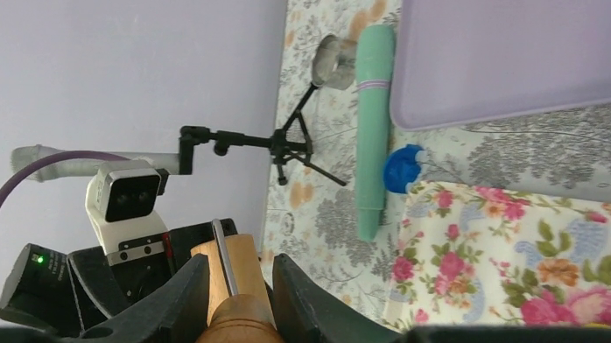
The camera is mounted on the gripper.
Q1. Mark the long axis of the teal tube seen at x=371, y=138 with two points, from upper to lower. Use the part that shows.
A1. x=375, y=25 and x=368, y=241

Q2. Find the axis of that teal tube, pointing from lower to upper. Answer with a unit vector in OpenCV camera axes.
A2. [0.02, -1.00, 0.06]

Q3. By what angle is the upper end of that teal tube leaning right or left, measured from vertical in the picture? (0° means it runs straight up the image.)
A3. 2° right

